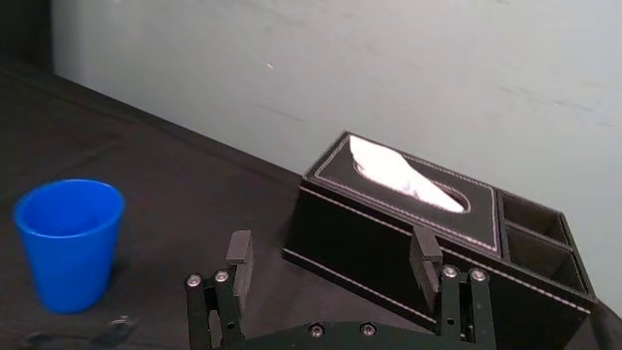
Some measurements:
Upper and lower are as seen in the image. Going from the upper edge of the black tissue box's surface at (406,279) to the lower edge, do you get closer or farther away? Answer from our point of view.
Farther away.
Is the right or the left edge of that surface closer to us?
Right.
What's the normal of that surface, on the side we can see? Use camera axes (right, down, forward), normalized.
x=-0.38, y=0.43, z=-0.82
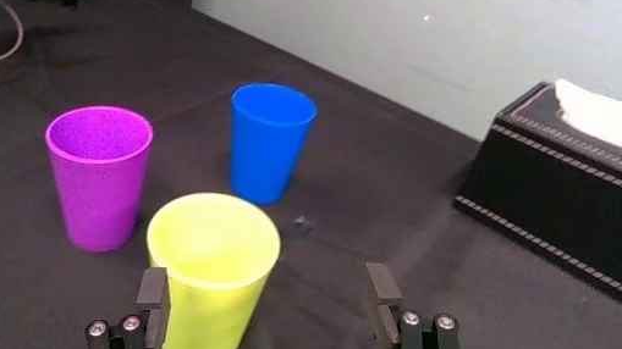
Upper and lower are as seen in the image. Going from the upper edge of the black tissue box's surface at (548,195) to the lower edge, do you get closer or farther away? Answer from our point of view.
Farther away.
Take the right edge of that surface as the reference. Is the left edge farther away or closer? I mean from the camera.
Farther away.
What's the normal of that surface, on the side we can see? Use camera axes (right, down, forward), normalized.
x=-0.61, y=0.35, z=-0.71
